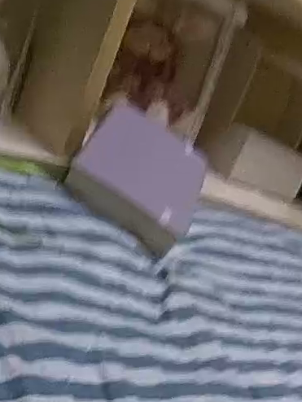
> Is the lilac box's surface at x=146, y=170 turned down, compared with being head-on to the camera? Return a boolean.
False
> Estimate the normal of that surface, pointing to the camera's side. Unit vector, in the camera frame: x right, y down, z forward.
x=0.53, y=-0.65, z=-0.55
